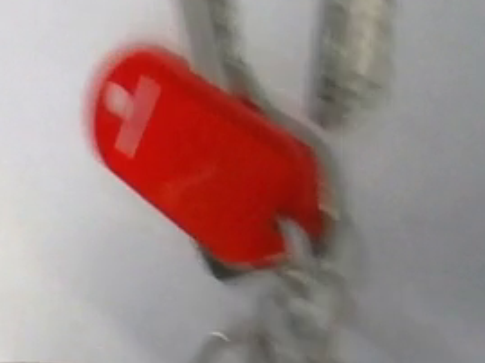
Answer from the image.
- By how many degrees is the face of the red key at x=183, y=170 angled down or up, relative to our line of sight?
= Down by 4 degrees
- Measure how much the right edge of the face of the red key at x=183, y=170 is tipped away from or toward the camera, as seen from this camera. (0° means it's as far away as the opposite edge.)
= Toward by 36 degrees
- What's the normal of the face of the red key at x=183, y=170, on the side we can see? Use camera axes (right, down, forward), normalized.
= x=-0.53, y=0.07, z=-0.84
